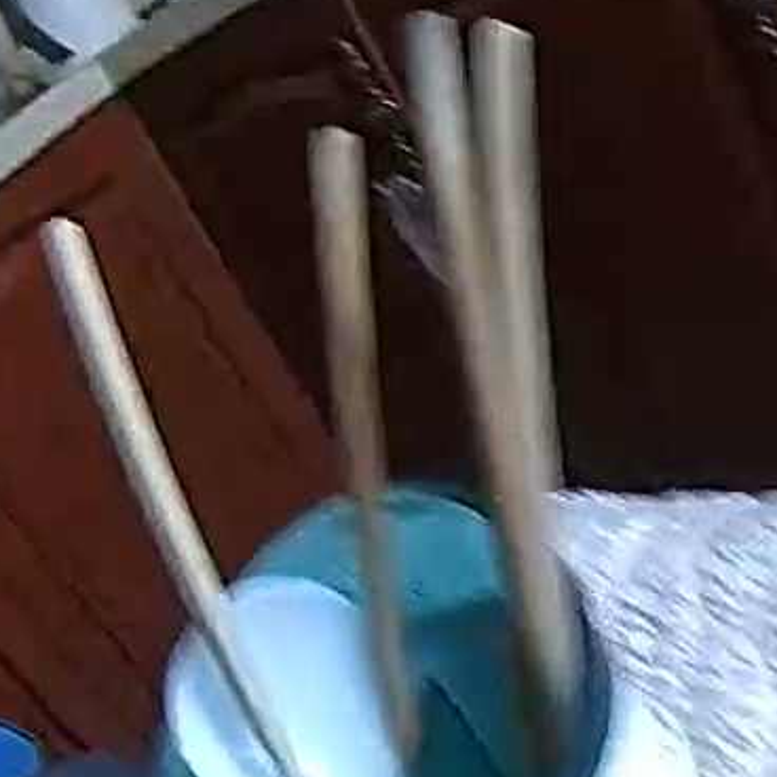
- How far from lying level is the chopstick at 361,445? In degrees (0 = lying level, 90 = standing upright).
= 56°
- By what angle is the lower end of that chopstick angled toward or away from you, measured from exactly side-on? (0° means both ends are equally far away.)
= 3° away
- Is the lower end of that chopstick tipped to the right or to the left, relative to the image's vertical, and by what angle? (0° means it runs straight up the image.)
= 6° right
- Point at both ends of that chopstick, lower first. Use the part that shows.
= 409,766 and 339,123
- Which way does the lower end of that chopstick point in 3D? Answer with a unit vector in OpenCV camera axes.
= (0.12, 0.99, 0.01)
